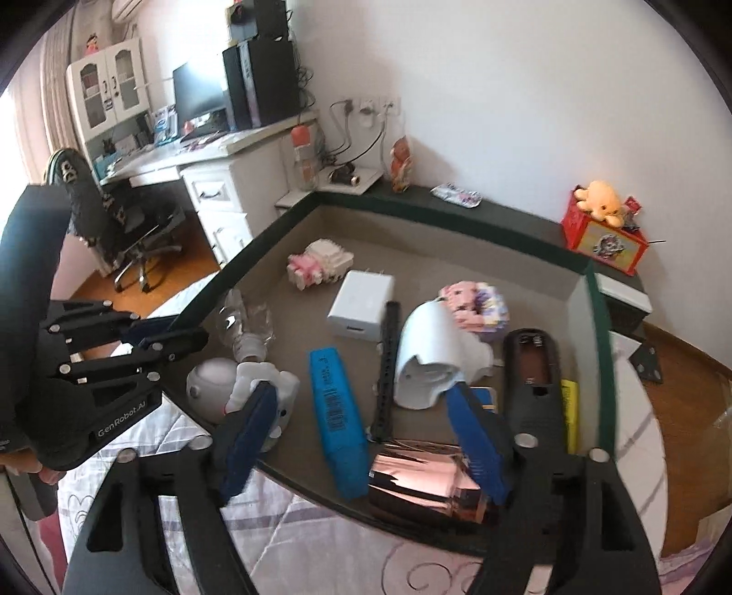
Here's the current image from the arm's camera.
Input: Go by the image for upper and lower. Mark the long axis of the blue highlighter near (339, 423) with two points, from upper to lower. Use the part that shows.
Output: (321, 349) and (359, 497)
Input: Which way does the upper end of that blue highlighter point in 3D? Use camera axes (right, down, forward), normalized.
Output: (-0.27, -0.66, 0.70)
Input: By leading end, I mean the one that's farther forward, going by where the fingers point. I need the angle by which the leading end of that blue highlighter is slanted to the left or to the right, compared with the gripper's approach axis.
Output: Left by 18°
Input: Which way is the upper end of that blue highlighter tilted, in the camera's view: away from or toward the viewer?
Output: Away
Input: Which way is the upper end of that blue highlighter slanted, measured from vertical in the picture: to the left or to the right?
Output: Left
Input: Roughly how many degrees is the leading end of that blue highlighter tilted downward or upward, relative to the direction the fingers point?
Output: Up by 32°
